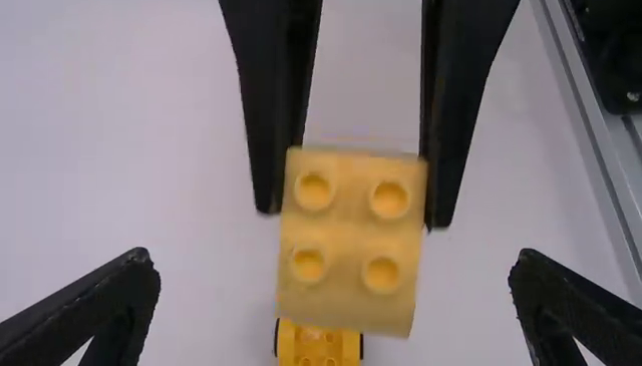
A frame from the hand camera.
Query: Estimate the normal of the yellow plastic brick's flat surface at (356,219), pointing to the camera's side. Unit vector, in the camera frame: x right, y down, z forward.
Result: x=-0.16, y=0.17, z=-0.97
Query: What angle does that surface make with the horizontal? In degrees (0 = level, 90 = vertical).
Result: 29°
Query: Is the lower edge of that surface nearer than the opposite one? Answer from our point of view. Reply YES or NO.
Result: NO
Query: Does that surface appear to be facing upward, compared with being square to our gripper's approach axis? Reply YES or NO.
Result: YES
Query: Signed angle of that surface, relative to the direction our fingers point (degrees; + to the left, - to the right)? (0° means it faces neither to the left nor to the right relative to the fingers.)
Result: 9
